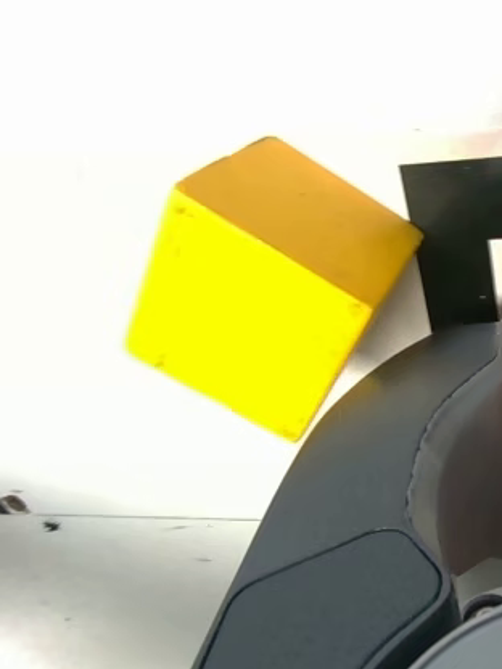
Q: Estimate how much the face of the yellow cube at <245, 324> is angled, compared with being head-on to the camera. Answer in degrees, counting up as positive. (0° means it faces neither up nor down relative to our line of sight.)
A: -31
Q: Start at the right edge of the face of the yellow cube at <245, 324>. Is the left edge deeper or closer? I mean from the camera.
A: deeper
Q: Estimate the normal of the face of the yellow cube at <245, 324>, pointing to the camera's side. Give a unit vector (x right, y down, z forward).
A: (-0.45, 0.47, -0.76)
